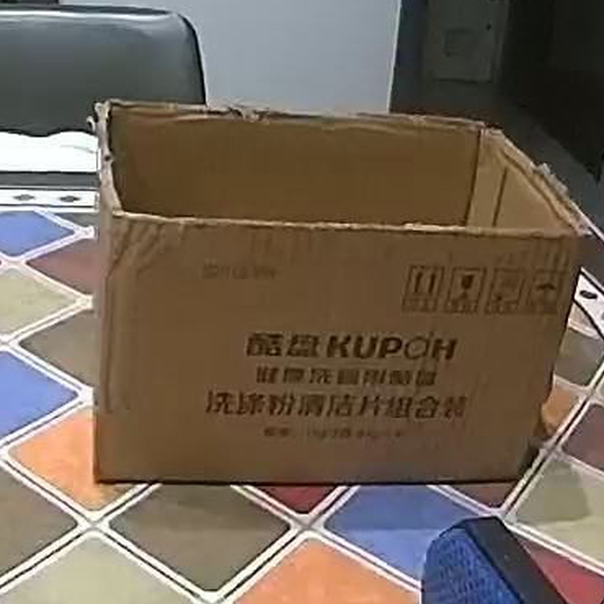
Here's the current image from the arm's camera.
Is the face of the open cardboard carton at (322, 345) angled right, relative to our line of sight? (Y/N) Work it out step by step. Normal (right, down, forward): (0.17, 0.52, -0.84)
Result: Y
